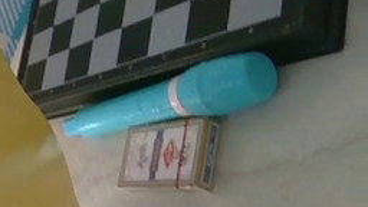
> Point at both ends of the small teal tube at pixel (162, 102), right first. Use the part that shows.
(276, 71) and (64, 130)
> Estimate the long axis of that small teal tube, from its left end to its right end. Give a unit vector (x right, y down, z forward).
[0.70, -0.19, -0.68]
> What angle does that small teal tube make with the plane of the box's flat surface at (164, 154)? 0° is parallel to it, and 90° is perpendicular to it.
3 degrees.
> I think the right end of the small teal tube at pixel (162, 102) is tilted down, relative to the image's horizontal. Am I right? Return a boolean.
False
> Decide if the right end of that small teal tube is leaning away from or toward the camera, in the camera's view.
Toward.
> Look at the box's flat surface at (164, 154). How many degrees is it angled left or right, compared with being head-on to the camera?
45 degrees left.
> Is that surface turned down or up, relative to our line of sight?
Up.
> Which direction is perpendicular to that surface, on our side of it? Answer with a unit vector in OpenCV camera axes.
[-0.66, -0.32, -0.67]
